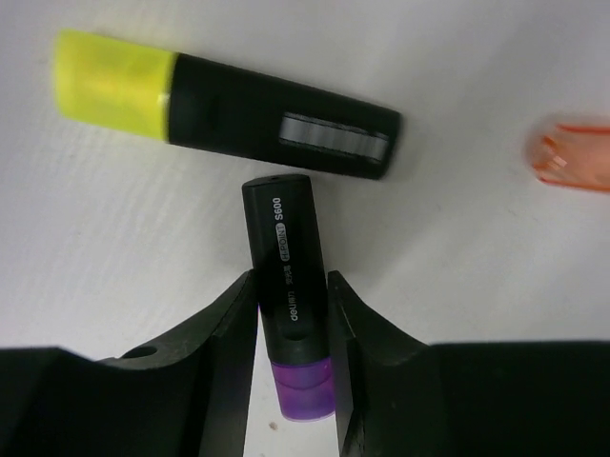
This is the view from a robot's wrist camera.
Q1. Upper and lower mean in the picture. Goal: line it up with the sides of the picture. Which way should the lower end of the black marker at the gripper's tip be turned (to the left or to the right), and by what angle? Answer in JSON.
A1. {"turn": "left", "degrees": 8}

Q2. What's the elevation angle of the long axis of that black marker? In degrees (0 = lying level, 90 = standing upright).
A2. 17°.

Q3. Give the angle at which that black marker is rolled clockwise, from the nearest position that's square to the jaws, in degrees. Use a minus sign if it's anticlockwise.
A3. -9

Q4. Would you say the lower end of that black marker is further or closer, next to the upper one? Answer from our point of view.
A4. Further.

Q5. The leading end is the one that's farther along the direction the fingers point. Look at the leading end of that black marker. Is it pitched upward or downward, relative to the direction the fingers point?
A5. Up.

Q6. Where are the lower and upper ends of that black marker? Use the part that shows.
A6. <310, 420> and <274, 176>

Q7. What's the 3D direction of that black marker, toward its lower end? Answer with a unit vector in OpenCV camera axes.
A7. x=0.14, y=0.98, z=0.14

